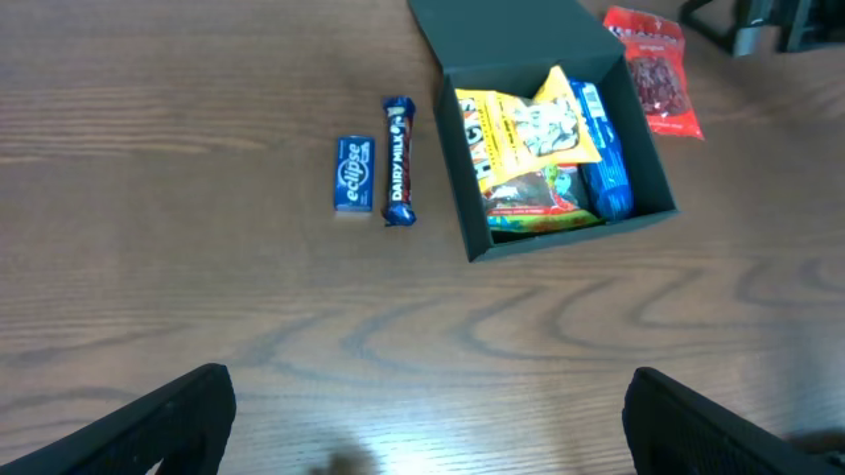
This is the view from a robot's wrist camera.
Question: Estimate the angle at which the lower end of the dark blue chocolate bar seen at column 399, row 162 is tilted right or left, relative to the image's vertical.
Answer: 0 deg.

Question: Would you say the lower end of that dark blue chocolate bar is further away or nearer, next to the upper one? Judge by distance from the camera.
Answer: Nearer.

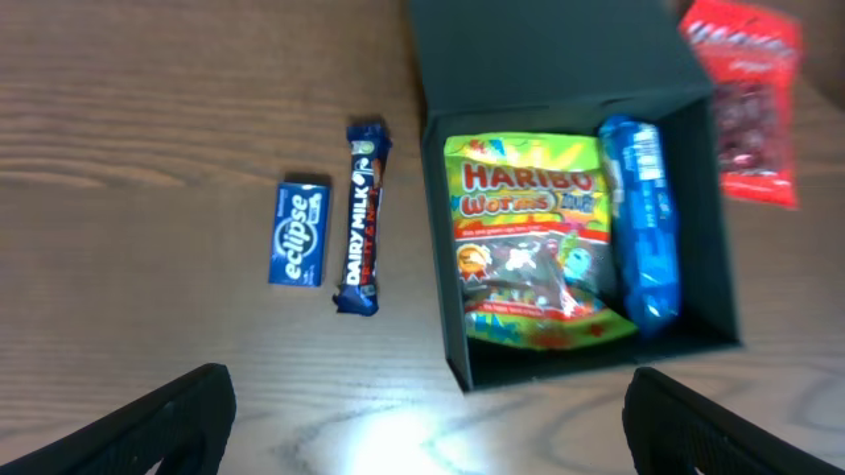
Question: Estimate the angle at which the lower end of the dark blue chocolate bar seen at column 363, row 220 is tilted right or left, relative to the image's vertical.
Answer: 5 deg left.

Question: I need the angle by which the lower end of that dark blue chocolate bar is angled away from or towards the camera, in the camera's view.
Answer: 3 deg towards.

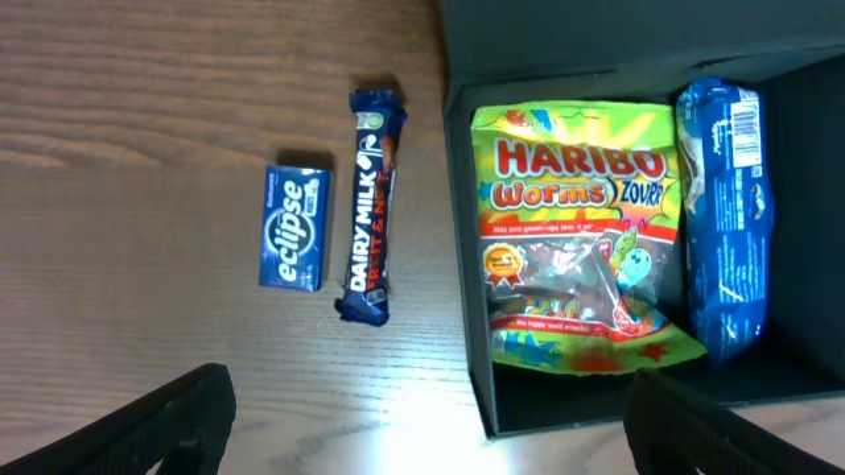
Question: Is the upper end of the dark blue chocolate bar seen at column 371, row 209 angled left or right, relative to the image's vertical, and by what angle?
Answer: 3 deg right.

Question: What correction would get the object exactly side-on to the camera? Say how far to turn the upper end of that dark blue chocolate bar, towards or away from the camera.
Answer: Turn it 4 deg away from the camera.

